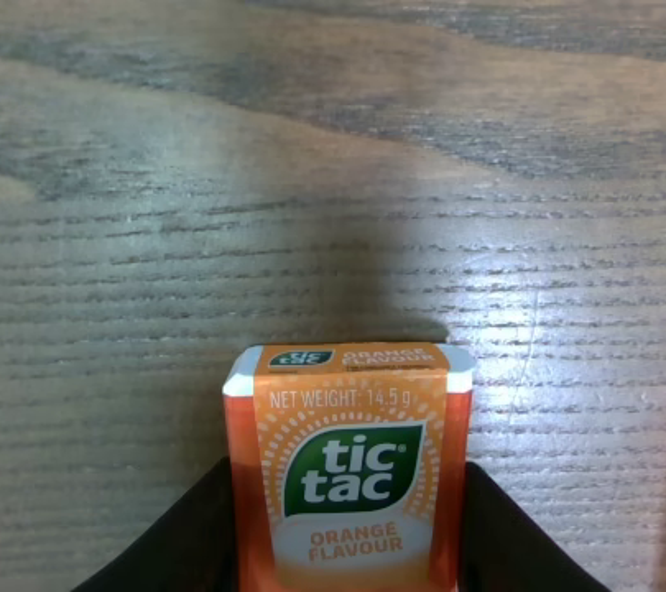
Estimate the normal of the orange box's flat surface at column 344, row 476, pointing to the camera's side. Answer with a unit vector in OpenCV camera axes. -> x=0.01, y=0.14, z=-0.99
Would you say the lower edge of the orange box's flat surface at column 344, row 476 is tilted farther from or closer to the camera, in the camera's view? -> farther
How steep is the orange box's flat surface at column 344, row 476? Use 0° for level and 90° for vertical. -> 4°
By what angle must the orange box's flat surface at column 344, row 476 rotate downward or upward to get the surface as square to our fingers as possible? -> turn it down by 19°
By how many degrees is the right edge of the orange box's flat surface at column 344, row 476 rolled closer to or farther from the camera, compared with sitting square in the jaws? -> farther by 5°
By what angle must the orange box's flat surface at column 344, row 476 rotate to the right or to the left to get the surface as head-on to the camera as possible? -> turn it left by 2°
